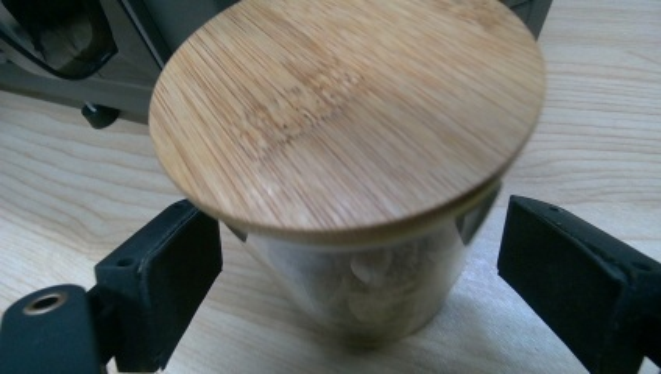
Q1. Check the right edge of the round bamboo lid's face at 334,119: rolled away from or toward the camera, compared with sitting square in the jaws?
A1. toward

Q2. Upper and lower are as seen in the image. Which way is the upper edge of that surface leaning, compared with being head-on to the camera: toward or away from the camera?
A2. away

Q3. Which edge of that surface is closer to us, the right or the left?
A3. right

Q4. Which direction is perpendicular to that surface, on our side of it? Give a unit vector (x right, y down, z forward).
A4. x=-0.13, y=-0.55, z=-0.83

